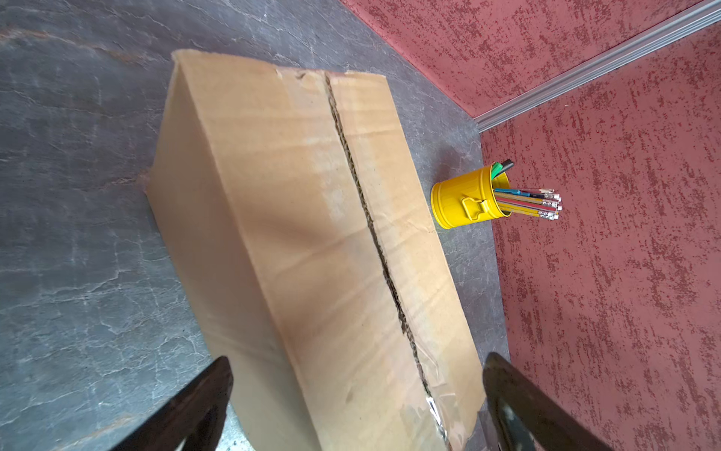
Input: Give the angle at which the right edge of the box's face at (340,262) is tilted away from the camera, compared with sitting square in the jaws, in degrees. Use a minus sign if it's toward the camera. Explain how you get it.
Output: Normal (right, down, forward): (0.66, -0.19, -0.72)
Line between the fingertips: (1.00, 0.00, 0.02)
Result: 40
